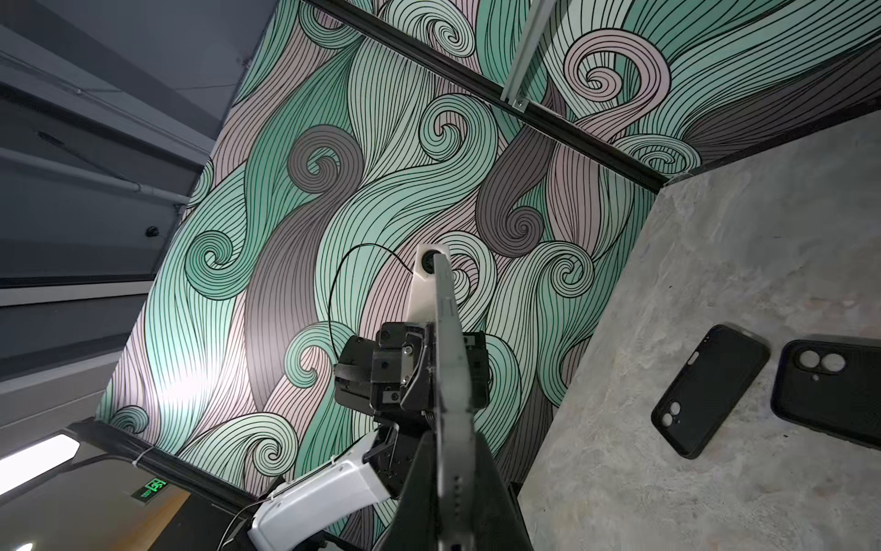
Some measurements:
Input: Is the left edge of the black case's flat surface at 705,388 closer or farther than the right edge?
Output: Farther.
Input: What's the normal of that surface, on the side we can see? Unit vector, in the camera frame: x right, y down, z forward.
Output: (-0.90, -0.43, 0.00)
